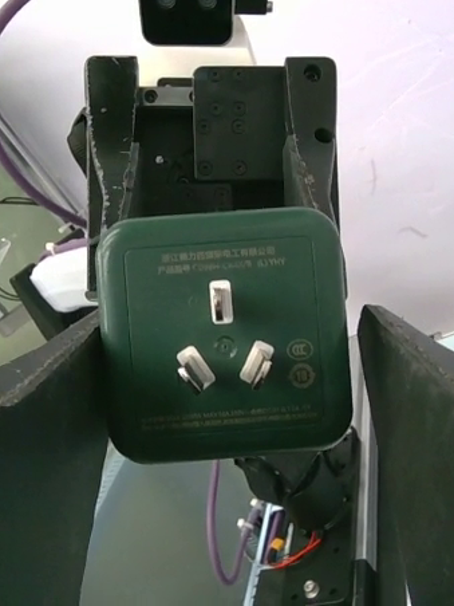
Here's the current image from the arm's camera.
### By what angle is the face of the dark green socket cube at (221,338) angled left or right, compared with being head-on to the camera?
0°

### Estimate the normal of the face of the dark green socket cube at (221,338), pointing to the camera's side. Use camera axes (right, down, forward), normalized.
[0.01, -0.02, -1.00]

